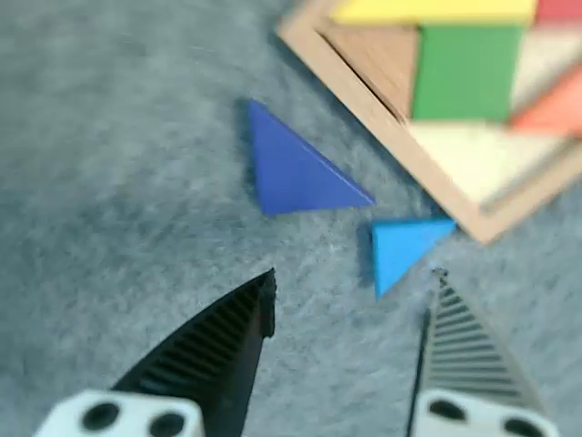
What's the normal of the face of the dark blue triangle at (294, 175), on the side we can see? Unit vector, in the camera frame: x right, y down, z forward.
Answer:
(-0.06, 0.41, -0.91)
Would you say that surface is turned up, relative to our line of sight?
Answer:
no
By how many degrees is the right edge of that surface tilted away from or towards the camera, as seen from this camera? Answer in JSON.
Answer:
{"direction": "towards", "degrees": 3}
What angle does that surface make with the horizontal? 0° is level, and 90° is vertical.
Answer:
1 degree
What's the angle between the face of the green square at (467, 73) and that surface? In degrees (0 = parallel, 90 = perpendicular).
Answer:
2 degrees
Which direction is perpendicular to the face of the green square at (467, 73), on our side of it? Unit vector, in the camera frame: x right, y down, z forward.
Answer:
(-0.07, 0.39, -0.92)
